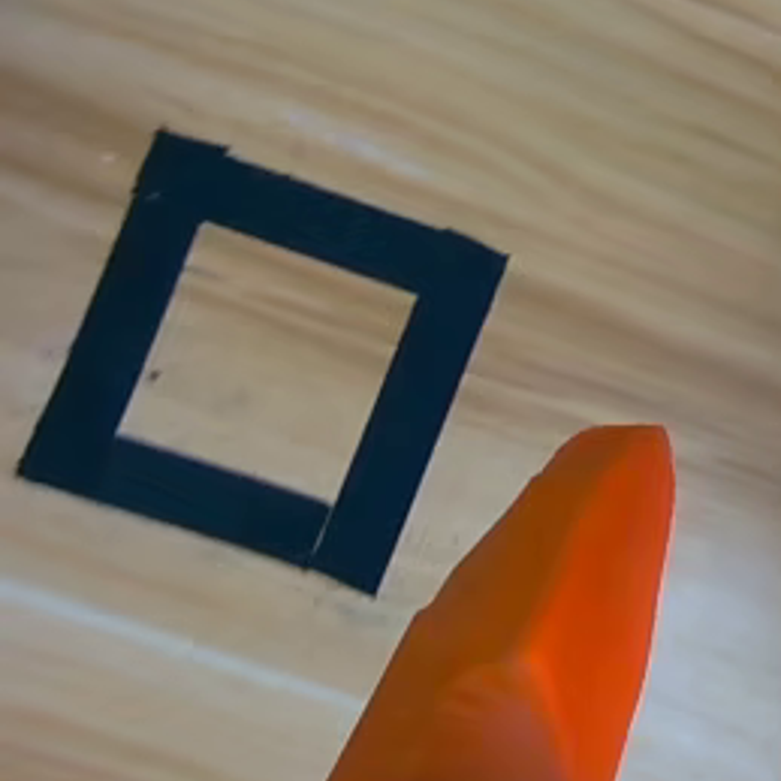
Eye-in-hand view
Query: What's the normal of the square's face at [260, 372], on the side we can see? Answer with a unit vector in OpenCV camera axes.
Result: [-0.36, -0.05, -0.93]
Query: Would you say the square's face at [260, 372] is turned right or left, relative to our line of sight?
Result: left
